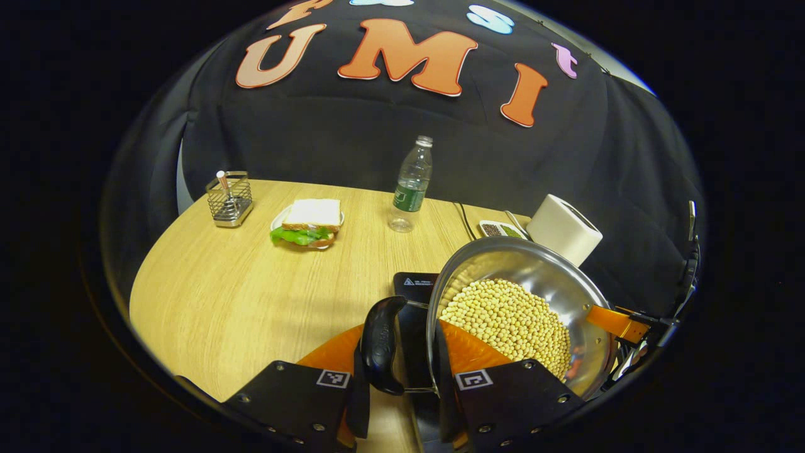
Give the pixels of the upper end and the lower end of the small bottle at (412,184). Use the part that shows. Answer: (423,136) and (400,232)
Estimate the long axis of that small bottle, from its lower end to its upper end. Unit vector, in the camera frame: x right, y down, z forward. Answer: [0.17, -0.85, -0.49]
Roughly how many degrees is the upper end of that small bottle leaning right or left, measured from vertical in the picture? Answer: 13° right.
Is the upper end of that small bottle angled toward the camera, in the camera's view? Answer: Yes.
